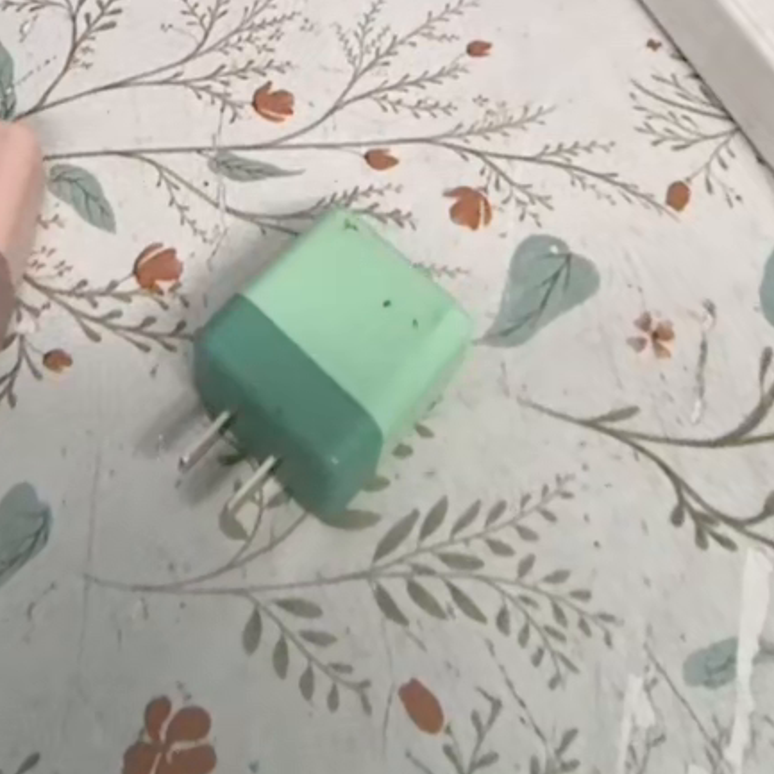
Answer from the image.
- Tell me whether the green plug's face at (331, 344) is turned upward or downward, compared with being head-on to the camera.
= Up.
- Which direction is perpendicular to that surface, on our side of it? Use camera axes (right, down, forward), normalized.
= x=0.11, y=-0.41, z=-0.90
